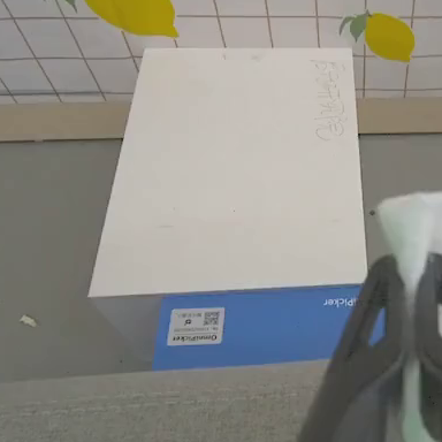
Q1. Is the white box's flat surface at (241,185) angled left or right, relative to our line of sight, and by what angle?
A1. 11 degrees left

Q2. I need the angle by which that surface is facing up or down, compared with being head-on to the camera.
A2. 37 degrees up

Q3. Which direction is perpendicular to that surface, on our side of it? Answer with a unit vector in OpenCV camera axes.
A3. x=-0.19, y=-0.55, z=-0.82

